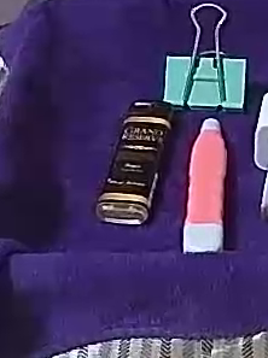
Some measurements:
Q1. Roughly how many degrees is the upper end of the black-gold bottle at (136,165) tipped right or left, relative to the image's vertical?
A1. right by 15 degrees

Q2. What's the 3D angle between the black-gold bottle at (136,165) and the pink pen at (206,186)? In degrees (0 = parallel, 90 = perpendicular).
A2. 4 degrees

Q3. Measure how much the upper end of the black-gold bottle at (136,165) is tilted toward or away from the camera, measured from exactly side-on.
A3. away by 47 degrees

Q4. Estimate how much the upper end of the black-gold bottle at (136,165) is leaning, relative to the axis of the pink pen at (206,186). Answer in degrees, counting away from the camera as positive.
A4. -2

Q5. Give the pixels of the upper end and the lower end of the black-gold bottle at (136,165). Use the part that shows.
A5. (154,105) and (120,226)

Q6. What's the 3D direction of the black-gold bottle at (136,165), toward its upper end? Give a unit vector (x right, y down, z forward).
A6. [0.18, -0.67, 0.72]

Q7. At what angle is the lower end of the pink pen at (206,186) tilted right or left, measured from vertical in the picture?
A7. left by 4 degrees

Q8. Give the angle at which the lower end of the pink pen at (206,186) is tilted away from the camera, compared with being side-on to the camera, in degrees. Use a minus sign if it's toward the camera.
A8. -49

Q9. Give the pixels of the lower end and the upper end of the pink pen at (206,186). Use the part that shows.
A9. (201,253) and (211,119)

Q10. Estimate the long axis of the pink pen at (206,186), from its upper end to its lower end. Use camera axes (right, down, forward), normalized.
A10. [-0.12, 0.66, -0.74]

